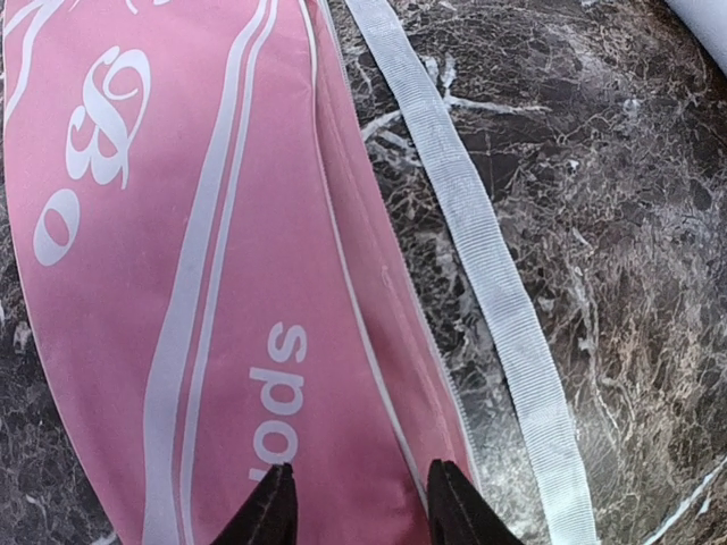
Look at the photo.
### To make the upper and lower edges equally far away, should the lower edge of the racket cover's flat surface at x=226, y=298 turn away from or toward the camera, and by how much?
Turn it away from the camera by 9 degrees

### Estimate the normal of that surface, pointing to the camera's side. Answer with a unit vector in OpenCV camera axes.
(0.01, -0.21, -0.98)

